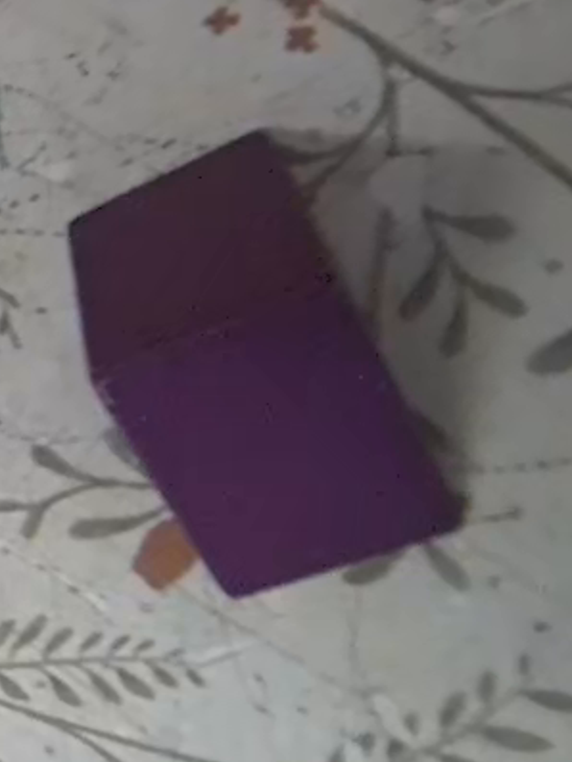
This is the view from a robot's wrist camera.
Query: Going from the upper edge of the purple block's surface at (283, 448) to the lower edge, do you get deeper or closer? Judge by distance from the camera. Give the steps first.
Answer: Normal (right, down, forward): (0.20, 0.57, -0.80)
Result: Deeper.
